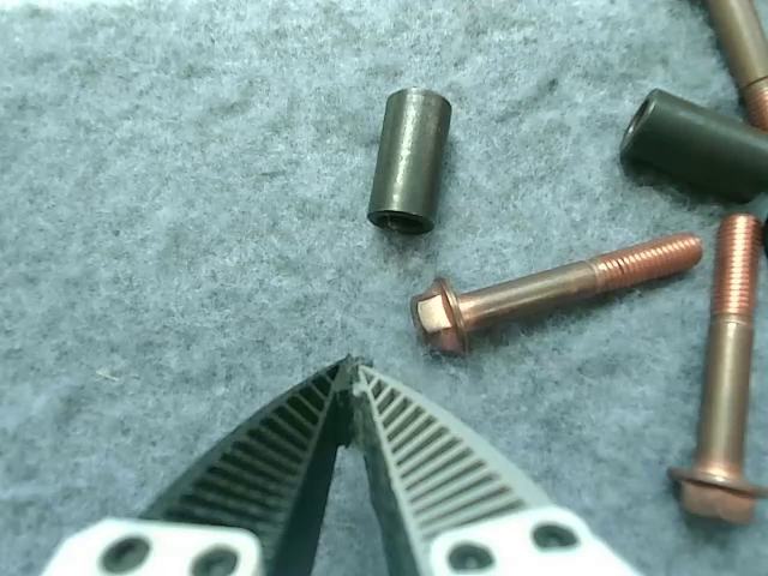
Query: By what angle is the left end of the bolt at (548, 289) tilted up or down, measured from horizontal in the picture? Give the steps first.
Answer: Ends: left (416, 327); right (701, 245)
Result: Down by 16°.
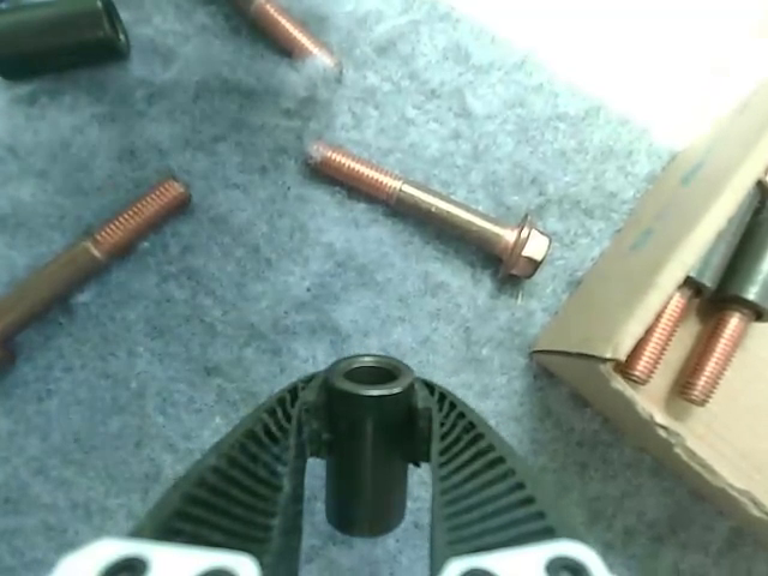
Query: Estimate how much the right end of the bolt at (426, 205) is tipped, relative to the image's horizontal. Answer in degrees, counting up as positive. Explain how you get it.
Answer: Ends: right (544, 259); left (307, 150)
Result: -25
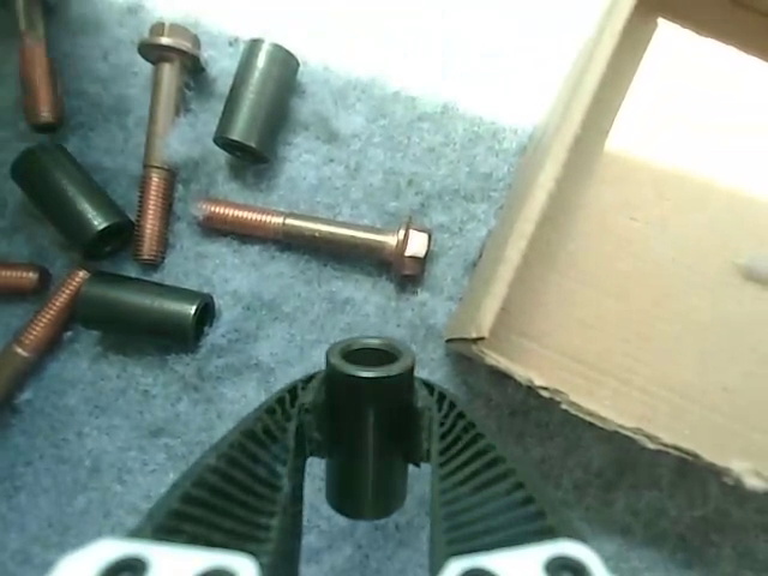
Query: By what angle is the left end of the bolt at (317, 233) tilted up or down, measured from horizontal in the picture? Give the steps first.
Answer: Ends: left (196, 211); right (429, 253)
Result: Up by 10°.
